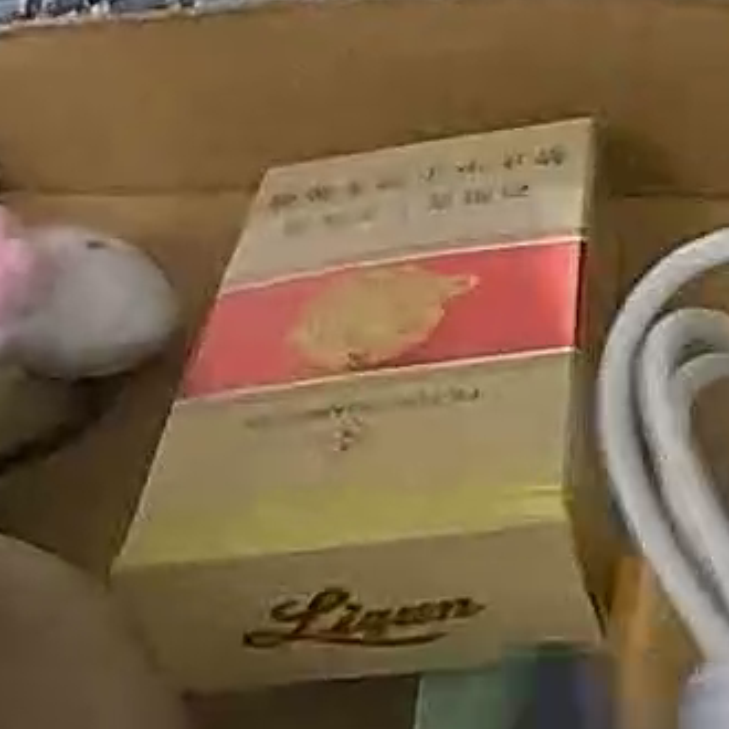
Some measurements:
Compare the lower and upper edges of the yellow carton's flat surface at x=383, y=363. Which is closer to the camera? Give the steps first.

Normal (right, down, forward): x=-0.32, y=-0.75, z=-0.58
Result: the lower edge

